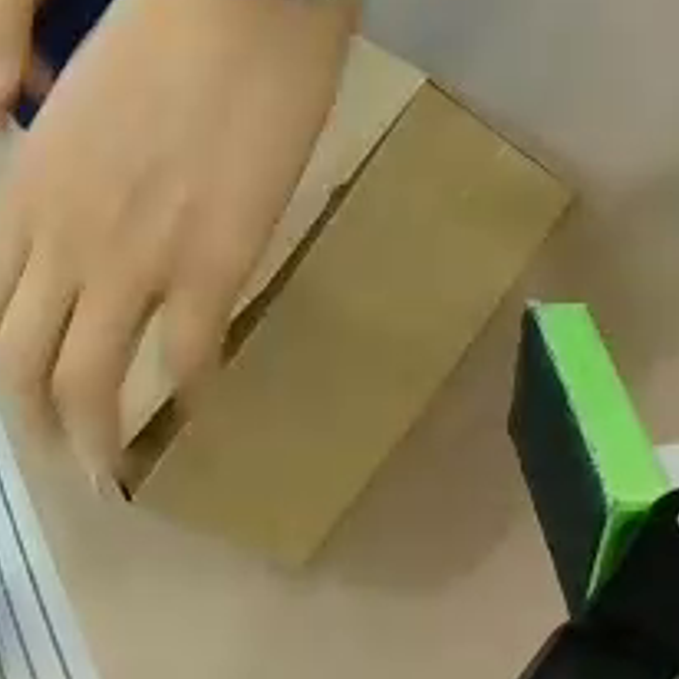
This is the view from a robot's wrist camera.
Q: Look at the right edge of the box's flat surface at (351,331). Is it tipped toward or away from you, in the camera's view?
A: away
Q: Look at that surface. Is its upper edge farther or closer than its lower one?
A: closer
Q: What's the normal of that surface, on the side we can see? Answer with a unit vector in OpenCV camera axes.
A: x=0.43, y=0.46, z=-0.78
